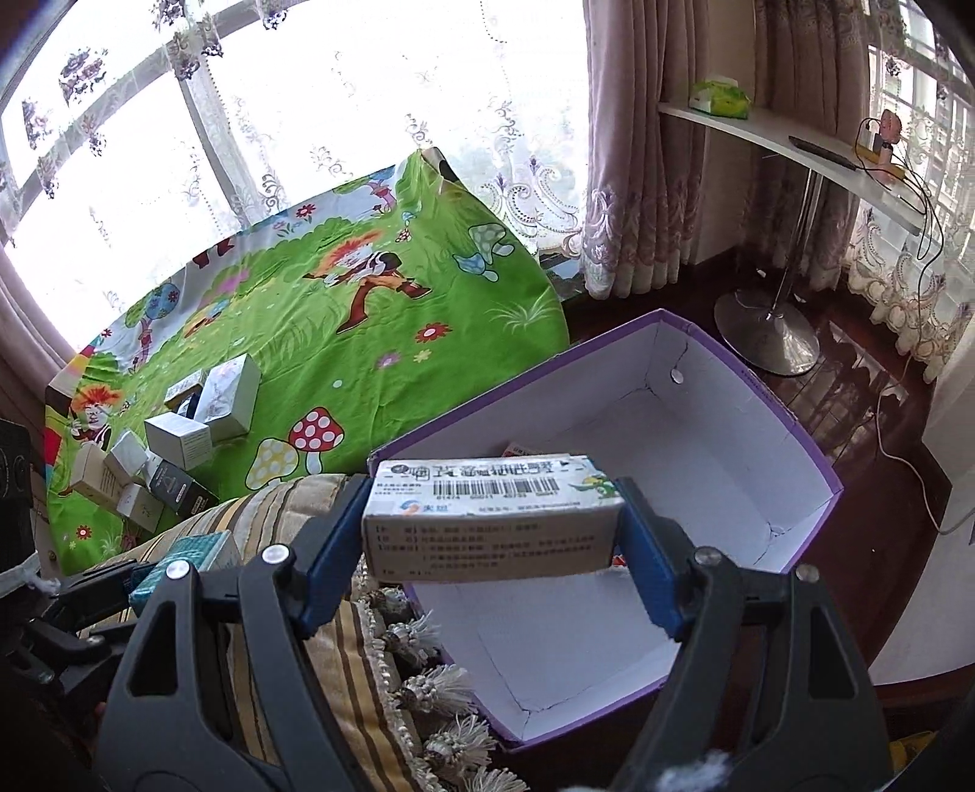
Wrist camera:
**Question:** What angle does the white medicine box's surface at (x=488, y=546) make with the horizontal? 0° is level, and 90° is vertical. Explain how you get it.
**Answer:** Normal (right, down, forward): x=0.10, y=0.20, z=-0.97
Up: x=-0.18, y=-0.60, z=-0.78
Result: 52 deg.

